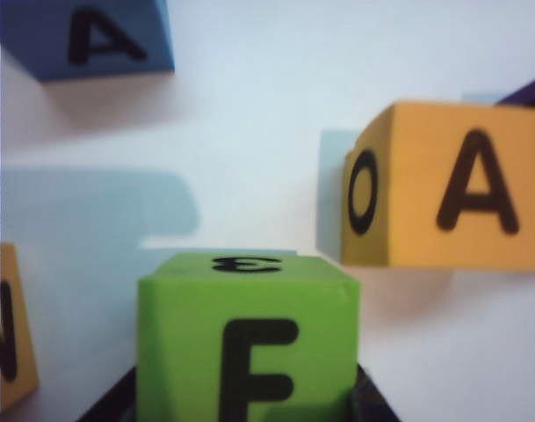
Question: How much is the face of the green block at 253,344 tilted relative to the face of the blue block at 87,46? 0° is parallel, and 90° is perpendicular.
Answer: 85 degrees

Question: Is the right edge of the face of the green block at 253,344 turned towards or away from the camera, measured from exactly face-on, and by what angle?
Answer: 2 degrees away

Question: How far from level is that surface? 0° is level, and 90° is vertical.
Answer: 5 degrees

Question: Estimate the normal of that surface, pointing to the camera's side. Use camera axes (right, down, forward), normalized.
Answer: [0.07, -0.03, -1.00]

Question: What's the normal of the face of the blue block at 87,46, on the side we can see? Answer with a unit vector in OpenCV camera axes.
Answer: [0.17, 0.98, -0.11]

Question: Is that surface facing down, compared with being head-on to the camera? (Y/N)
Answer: Y

